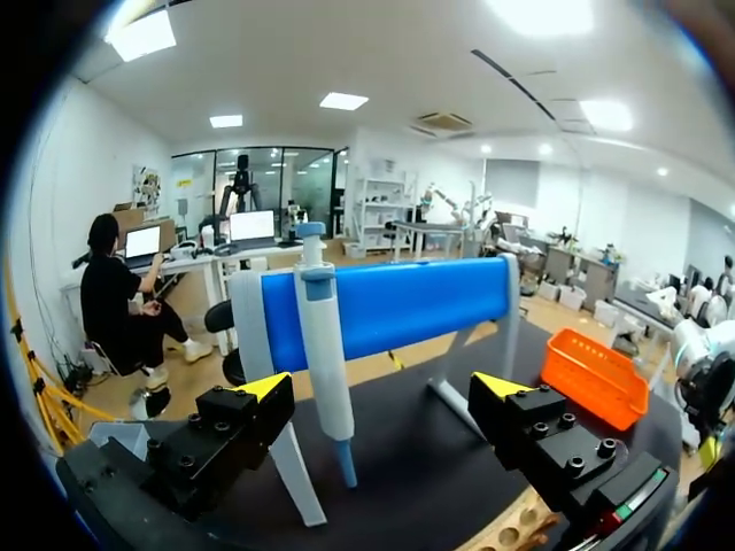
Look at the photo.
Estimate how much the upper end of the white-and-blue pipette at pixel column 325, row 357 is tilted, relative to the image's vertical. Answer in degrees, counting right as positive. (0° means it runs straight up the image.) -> -9
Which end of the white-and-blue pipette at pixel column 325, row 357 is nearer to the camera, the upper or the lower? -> The upper end
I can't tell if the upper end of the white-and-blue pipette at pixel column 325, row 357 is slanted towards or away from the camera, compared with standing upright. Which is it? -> Away from the camera
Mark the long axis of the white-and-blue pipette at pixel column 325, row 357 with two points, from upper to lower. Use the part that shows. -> column 310, row 223 and column 354, row 487
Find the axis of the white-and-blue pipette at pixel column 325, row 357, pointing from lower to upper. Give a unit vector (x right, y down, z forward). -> x=-0.08, y=-0.99, z=-0.11
